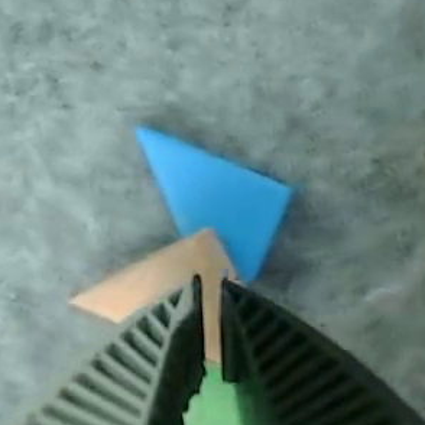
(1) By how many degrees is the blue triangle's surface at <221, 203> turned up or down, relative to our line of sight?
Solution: 4 degrees down
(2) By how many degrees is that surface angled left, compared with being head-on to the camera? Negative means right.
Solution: 3
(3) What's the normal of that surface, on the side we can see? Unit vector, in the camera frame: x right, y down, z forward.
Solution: [-0.06, 0.09, -0.99]
